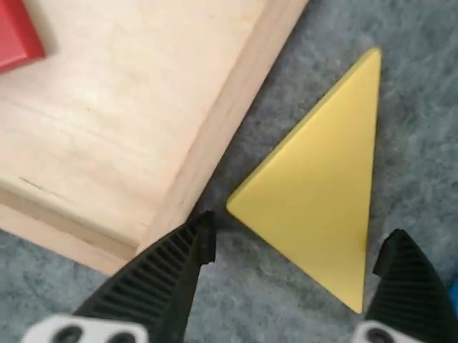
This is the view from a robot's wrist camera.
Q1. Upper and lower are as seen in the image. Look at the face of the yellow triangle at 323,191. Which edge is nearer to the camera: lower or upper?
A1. Upper.

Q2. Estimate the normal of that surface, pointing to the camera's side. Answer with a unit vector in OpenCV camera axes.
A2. [-0.01, 0.27, -0.96]

